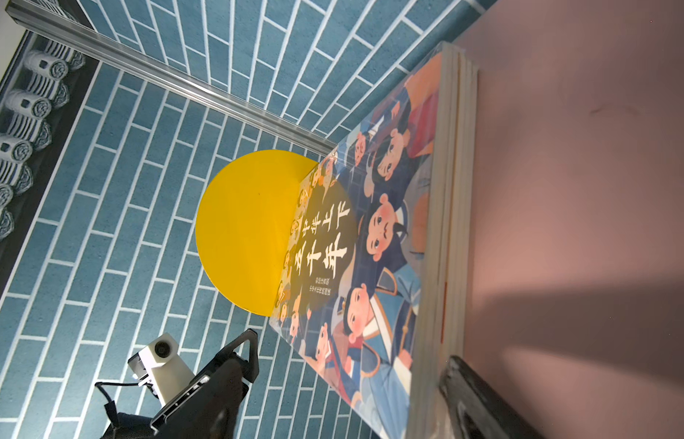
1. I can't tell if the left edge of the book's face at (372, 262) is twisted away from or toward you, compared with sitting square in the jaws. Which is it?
away
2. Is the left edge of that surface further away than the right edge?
yes
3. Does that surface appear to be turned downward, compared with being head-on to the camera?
no
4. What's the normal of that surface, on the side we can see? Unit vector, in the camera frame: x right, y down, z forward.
[-0.87, -0.27, -0.41]
